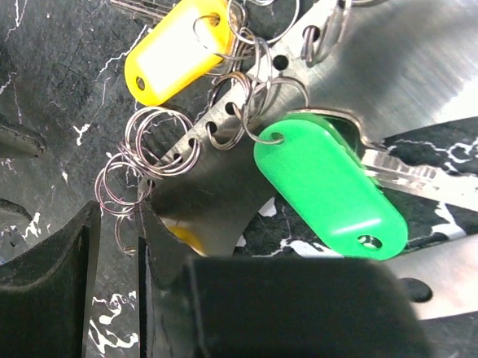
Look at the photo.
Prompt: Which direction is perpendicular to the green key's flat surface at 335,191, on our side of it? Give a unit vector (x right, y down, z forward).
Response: (-0.39, 0.48, -0.78)

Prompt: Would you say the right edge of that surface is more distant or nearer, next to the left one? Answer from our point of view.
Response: Nearer.

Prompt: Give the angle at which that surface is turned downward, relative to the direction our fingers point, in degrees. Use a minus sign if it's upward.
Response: -15

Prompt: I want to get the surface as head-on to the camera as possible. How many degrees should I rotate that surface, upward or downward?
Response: Turn it up by 31°.

